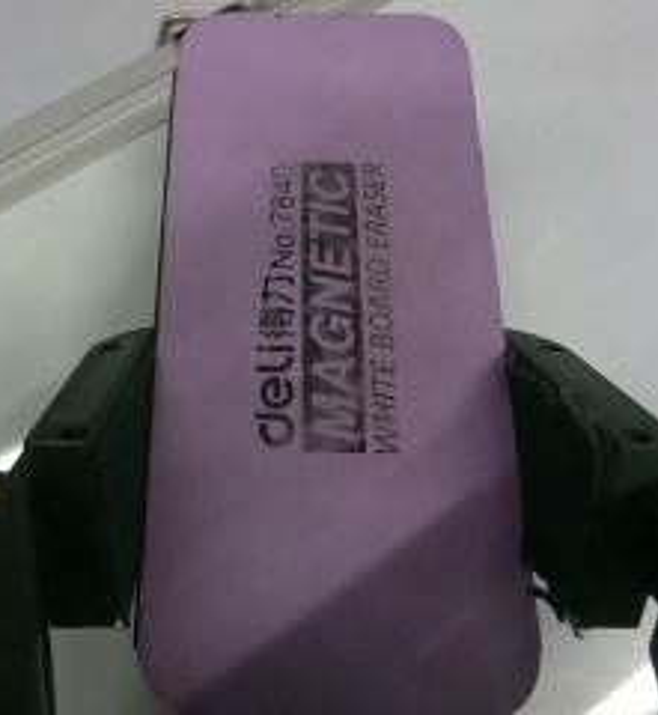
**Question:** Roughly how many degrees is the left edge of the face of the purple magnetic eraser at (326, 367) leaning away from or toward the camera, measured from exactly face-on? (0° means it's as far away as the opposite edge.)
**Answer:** toward the camera by 5 degrees

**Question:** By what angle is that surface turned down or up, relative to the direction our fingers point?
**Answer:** up by 36 degrees

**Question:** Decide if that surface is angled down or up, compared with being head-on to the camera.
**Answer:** up

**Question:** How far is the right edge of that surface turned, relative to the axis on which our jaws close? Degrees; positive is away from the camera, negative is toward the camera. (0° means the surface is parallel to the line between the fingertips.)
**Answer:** -1

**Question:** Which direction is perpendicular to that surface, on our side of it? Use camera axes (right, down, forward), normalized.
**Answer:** x=0.09, y=-0.31, z=-0.95

